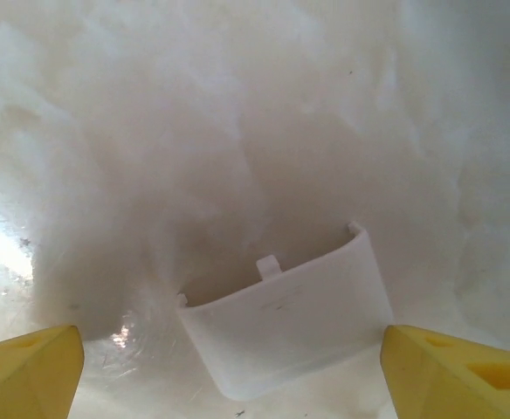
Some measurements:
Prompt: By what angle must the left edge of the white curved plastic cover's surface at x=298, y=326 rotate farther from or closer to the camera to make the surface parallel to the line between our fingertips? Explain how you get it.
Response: Normal (right, down, forward): x=0.16, y=0.24, z=-0.96
Line between the fingertips: x=1.00, y=0.00, z=0.07
Result: Turn it farther from the camera by 5 degrees

